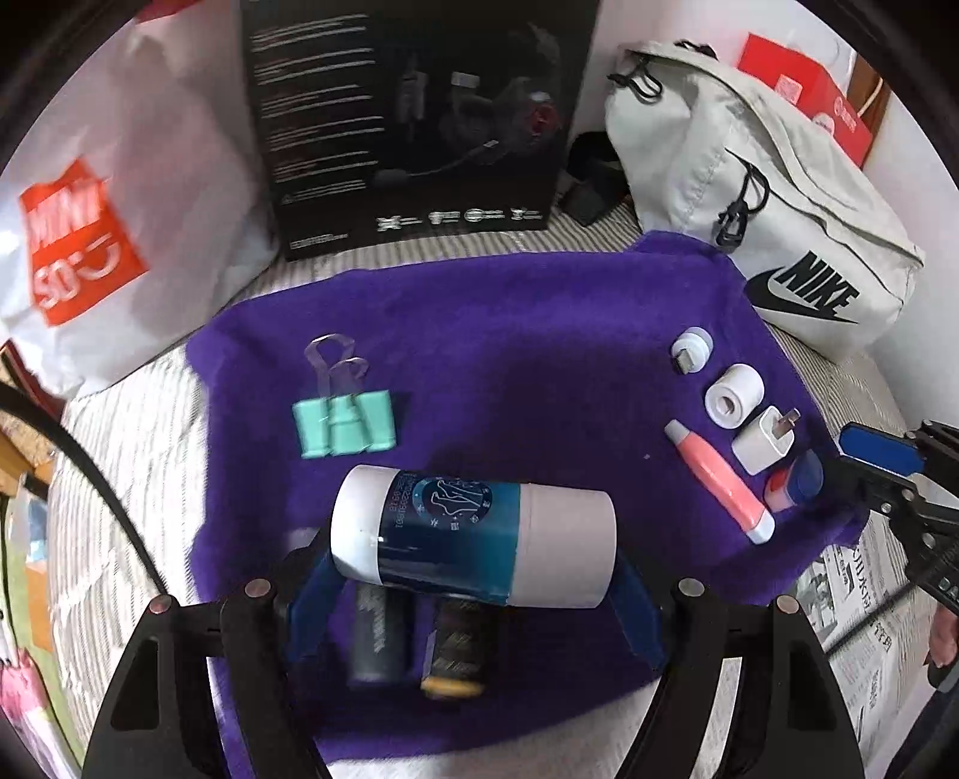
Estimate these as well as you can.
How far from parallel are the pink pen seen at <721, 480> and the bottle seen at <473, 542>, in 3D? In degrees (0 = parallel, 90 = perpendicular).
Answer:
41°
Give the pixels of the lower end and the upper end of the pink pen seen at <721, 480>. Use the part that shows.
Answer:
<769, 539> and <668, 423>
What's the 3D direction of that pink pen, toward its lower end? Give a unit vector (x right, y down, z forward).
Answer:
[0.65, 0.67, -0.37]
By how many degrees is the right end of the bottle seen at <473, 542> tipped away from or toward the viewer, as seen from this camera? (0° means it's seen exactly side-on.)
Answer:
1° toward the viewer
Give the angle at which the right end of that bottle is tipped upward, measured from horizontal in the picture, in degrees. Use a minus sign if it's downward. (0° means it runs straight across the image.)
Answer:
-8
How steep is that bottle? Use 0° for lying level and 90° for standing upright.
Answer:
3°
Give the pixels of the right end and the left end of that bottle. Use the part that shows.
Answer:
<615, 556> and <332, 514>
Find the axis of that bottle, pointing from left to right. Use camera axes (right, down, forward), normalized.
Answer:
[0.99, 0.13, -0.05]
